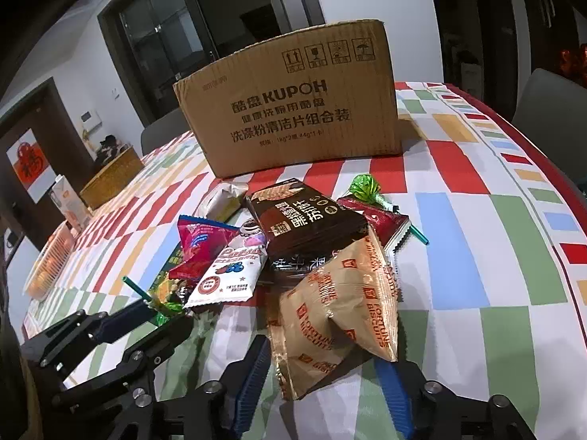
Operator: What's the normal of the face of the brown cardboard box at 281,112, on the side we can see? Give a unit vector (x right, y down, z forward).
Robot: (-0.22, 0.70, -0.68)
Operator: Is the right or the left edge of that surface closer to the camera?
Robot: The right edge
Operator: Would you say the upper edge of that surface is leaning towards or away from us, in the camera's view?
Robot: Towards us
